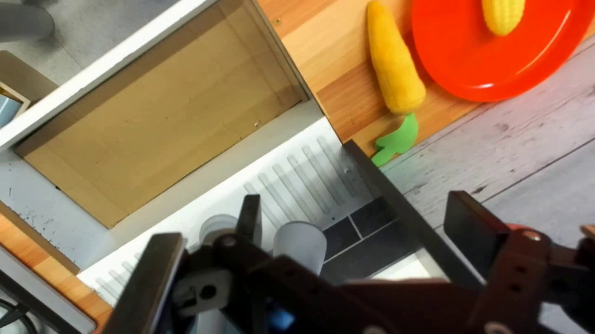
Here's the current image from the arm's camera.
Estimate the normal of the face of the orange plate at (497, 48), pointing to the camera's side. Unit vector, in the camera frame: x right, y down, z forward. x=-0.01, y=0.29, z=-0.96
